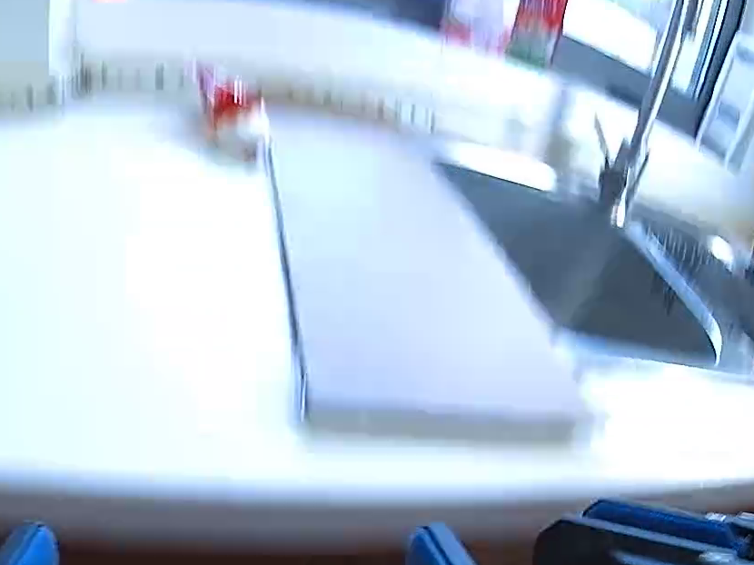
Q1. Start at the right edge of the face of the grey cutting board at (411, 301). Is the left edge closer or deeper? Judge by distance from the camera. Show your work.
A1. Normal (right, down, forward): x=0.26, y=-0.82, z=-0.50
Result: closer

